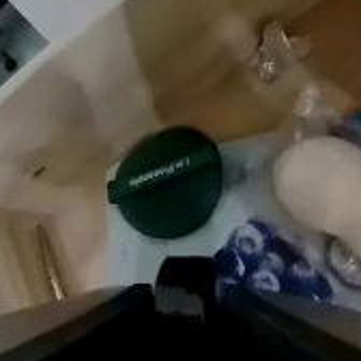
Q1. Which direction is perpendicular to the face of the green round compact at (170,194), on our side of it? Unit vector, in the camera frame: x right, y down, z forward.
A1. [-0.29, 0.01, -0.96]

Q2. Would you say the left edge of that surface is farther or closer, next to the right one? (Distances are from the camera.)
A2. Farther

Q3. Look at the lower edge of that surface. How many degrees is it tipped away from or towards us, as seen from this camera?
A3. 3° away

